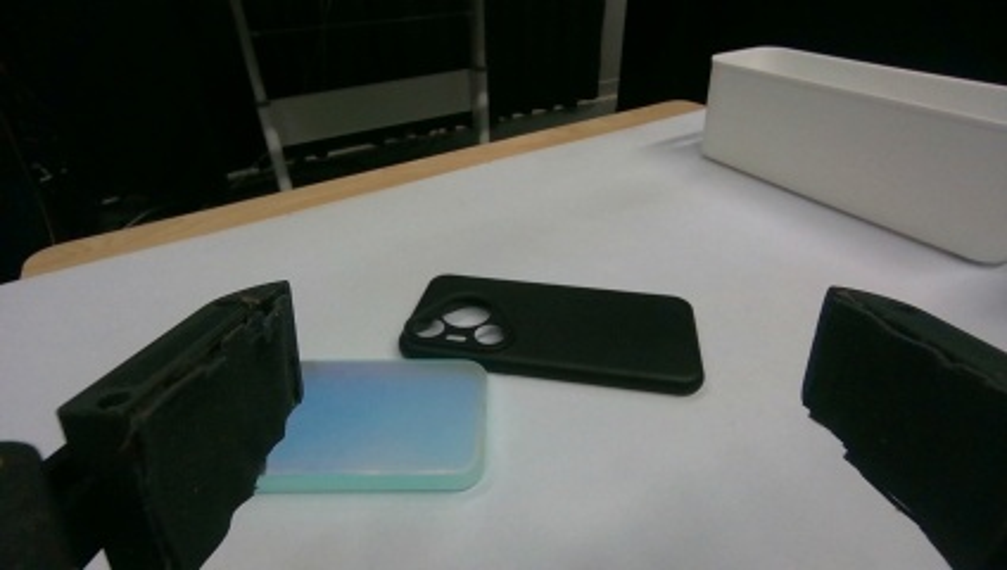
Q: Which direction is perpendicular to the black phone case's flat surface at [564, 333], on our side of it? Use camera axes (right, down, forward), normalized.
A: (-0.01, -0.82, -0.58)
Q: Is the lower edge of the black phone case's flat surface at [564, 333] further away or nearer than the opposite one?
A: Nearer.
